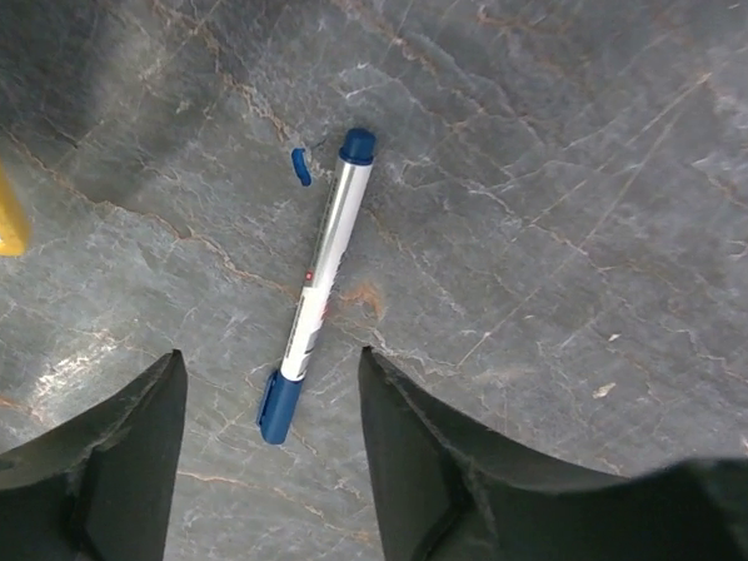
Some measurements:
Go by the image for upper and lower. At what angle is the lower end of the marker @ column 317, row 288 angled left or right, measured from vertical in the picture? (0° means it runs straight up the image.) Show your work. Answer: Ends: lower column 266, row 442; upper column 368, row 130
Result: left by 18°
